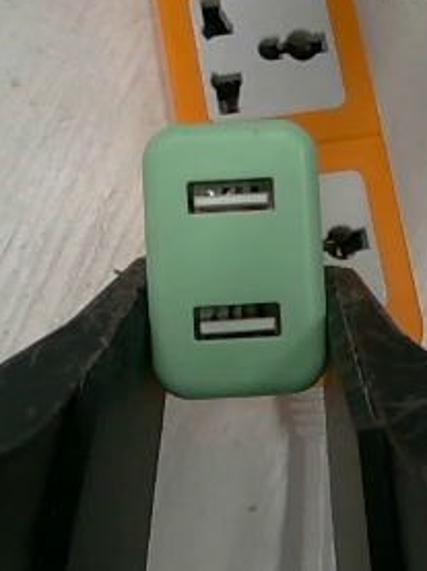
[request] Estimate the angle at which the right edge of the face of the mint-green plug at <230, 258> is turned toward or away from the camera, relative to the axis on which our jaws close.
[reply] away by 3 deg
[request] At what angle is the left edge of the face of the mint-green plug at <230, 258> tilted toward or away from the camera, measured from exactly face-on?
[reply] away by 1 deg
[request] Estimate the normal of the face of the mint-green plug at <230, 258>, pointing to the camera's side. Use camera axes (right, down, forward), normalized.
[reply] [-0.04, 0.02, -1.00]
